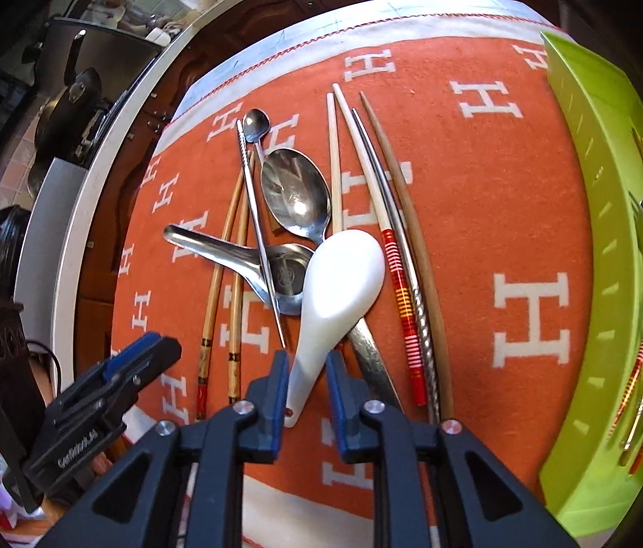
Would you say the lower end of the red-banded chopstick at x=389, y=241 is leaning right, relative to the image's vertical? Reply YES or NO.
YES

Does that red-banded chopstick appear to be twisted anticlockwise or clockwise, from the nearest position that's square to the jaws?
anticlockwise

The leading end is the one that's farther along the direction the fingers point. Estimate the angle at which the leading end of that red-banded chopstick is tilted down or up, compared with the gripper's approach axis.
up by 60°

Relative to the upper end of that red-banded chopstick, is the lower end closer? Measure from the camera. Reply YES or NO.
YES

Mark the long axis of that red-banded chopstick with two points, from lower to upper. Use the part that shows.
x=419, y=406 and x=333, y=84

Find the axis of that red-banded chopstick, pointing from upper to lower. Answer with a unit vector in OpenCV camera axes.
[0.14, 0.94, -0.31]

